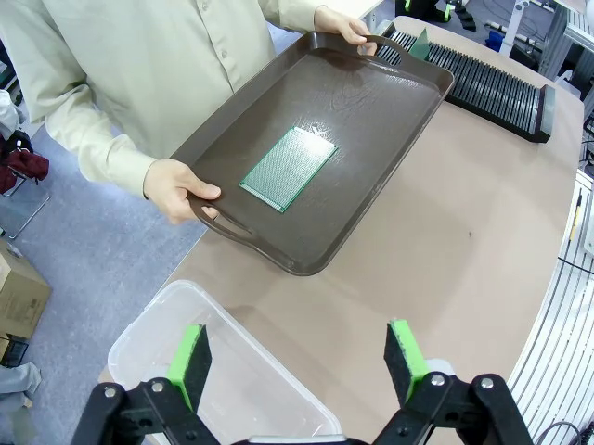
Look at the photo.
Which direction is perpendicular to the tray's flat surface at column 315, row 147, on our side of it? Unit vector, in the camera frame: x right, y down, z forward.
x=-0.21, y=-0.39, z=-0.90

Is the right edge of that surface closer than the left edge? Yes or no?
yes

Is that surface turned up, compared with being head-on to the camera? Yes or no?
yes

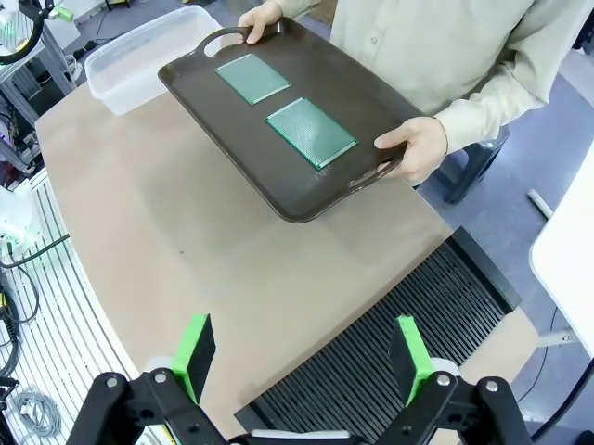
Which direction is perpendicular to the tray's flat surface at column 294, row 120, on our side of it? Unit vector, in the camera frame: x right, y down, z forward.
x=0.03, y=-0.41, z=-0.91

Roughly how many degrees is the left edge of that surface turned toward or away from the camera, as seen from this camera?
toward the camera by 2°

